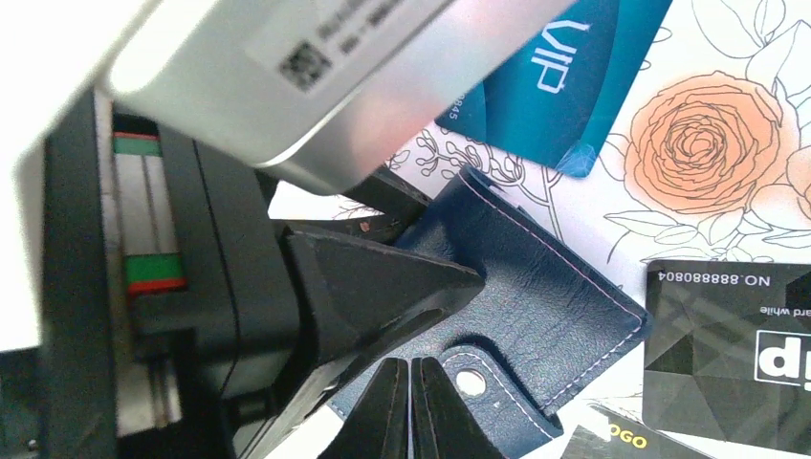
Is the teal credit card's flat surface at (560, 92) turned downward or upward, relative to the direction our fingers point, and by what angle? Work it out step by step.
Normal (right, down, forward): x=-0.37, y=0.16, z=-0.92
Fingers: x=0.03, y=-0.42, z=0.91
Result: upward by 15 deg
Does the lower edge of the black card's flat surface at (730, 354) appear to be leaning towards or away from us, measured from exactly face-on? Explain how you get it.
Normal (right, down, forward): x=-0.38, y=0.12, z=-0.92
Result: away from us
